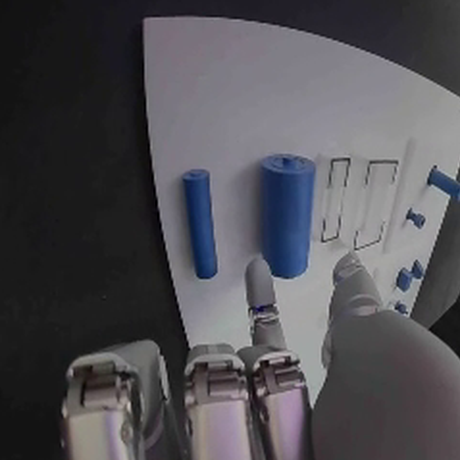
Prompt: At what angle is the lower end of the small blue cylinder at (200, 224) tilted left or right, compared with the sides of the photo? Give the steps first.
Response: Ends: lower (207, 278); upper (195, 169)
Result: 6° right

